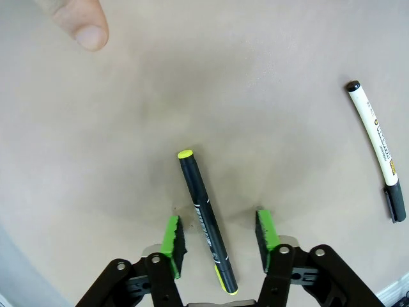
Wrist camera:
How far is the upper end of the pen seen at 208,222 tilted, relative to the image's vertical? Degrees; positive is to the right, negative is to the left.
-19
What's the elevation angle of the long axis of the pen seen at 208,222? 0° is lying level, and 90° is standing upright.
1 deg
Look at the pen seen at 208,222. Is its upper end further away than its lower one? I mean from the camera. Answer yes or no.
no
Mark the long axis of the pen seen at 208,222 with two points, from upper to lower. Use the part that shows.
183,150 and 234,294
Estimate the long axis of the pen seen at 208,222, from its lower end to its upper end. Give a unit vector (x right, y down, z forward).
(-0.28, -0.92, -0.29)
